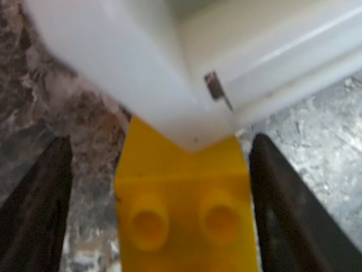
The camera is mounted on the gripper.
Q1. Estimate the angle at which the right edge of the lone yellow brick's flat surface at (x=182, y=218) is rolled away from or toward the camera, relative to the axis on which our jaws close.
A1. Toward by 4°.

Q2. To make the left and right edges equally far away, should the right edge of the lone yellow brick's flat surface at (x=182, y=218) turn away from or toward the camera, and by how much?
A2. 0°.

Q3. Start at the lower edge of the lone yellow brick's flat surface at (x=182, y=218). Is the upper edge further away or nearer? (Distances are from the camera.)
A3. Nearer.

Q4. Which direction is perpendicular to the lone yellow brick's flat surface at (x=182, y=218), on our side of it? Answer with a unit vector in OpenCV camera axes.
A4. x=0.00, y=0.40, z=-0.92

